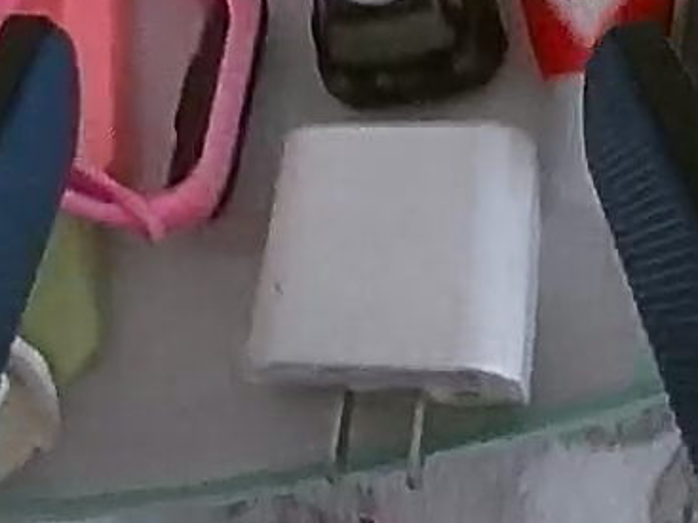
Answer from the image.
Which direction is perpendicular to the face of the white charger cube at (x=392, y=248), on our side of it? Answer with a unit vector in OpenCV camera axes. (-0.21, -0.35, -0.91)
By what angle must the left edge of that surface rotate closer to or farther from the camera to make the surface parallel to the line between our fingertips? Turn it closer to the camera by 13 deg
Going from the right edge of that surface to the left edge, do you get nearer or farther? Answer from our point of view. Farther
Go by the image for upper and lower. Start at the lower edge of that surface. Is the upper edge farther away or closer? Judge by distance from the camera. Farther away
